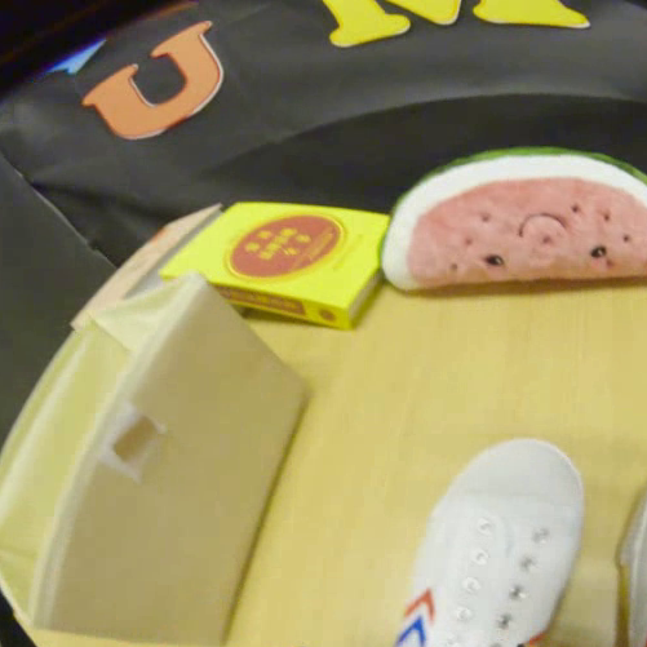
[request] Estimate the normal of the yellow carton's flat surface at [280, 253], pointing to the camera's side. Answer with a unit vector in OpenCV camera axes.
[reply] x=-0.19, y=-0.60, z=-0.78
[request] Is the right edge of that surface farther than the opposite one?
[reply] Nope
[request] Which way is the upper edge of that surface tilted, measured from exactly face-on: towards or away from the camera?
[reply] Away
